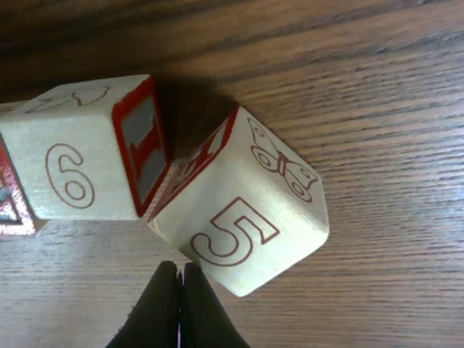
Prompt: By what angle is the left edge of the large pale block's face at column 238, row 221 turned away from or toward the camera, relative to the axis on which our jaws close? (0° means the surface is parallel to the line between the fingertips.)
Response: Away from the camera by 12°.

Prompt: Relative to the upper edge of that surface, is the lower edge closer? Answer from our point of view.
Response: No.

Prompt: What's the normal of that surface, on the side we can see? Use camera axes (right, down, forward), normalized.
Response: [-0.08, 0.43, -0.90]

